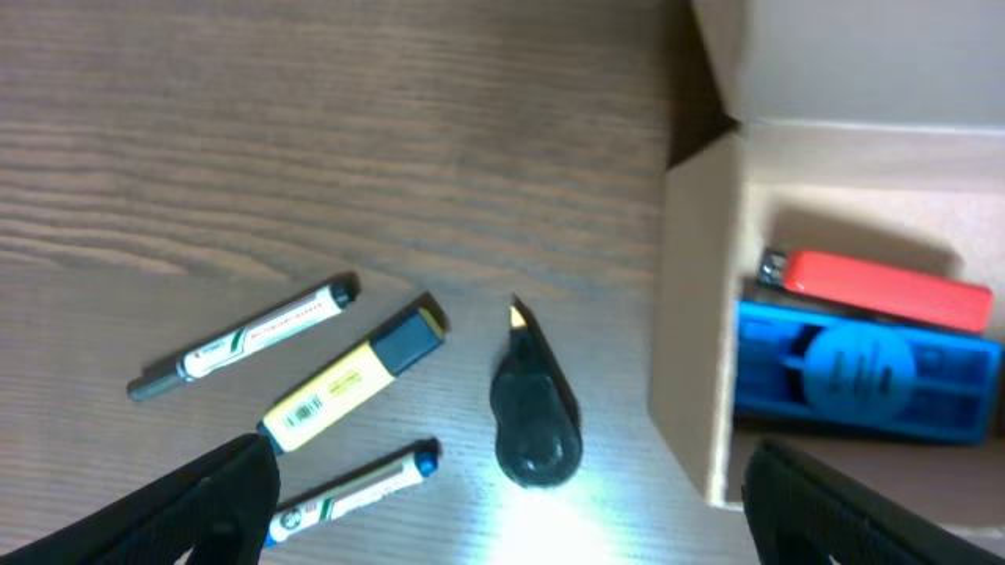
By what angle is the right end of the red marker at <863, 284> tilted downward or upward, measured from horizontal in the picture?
Downward by 12 degrees
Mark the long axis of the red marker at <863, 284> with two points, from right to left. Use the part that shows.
<992, 312> and <761, 262>
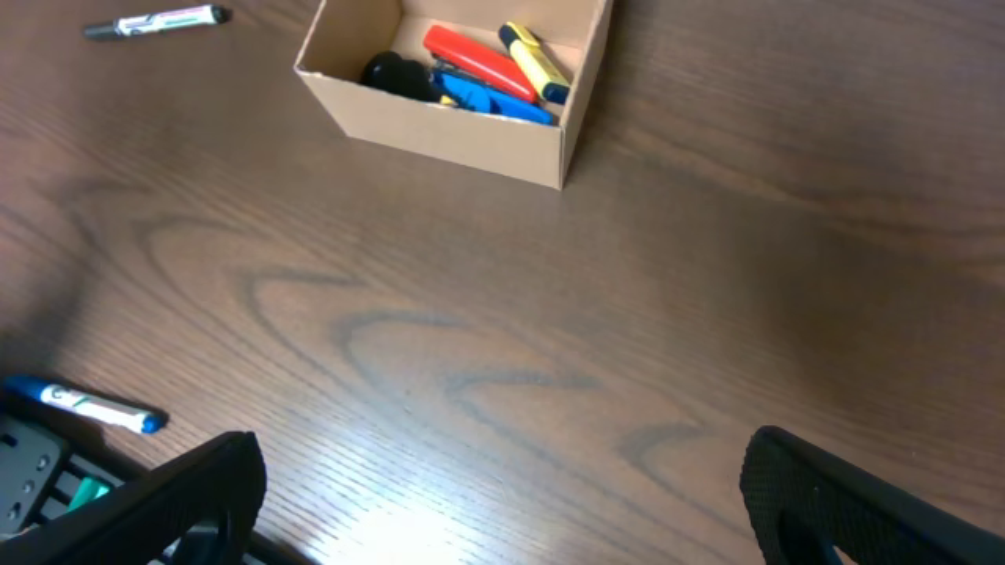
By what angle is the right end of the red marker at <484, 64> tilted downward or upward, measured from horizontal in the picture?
Downward by 30 degrees
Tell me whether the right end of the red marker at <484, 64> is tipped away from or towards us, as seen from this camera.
Towards us
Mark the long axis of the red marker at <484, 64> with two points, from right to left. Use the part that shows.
<539, 95> and <427, 32>
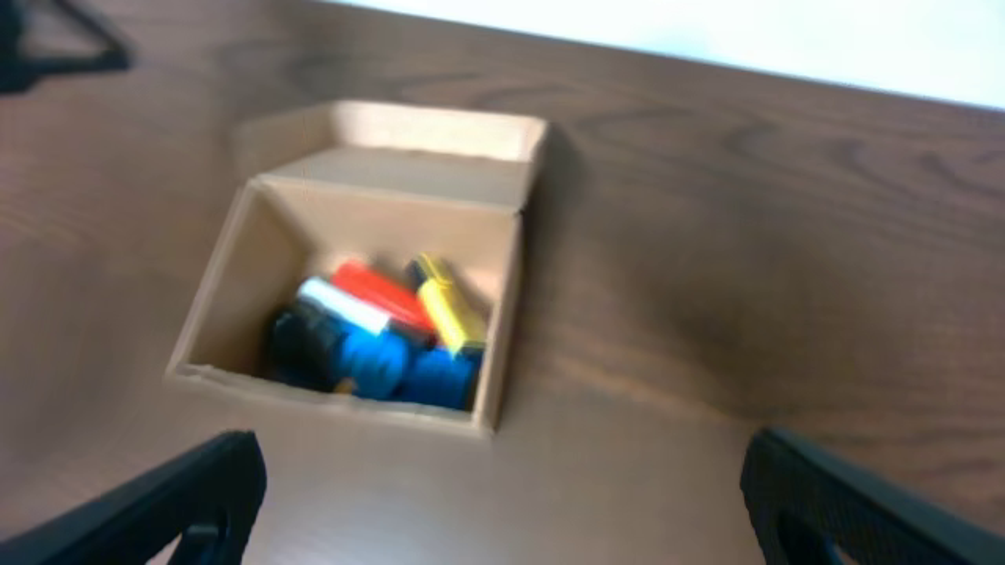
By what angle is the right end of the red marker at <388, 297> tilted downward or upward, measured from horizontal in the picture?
Downward by 33 degrees
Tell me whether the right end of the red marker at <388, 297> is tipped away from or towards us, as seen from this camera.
Towards us
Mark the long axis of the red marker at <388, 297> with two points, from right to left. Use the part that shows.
<436, 329> and <339, 264>
